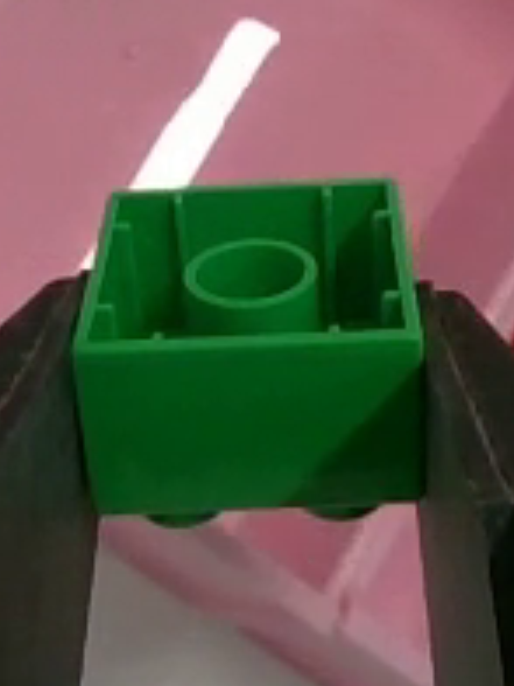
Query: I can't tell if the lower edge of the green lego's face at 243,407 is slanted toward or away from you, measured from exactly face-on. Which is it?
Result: away
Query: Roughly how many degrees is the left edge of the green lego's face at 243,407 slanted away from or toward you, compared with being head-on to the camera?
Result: 2° away
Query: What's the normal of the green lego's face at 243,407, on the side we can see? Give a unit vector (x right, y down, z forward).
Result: x=-0.03, y=0.53, z=-0.85
